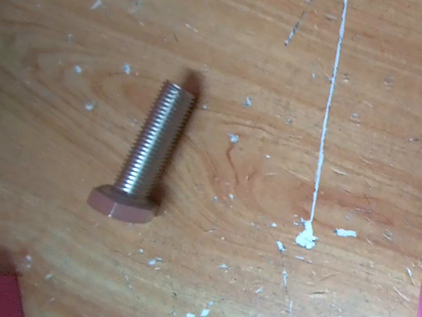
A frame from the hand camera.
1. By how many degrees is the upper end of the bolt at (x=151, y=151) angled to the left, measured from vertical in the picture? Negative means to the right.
-26
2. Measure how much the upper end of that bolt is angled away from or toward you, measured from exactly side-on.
Toward me by 10 degrees
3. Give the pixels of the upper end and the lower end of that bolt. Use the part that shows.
(x=183, y=87) and (x=118, y=219)
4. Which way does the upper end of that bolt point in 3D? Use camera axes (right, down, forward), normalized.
(0.43, -0.89, -0.12)
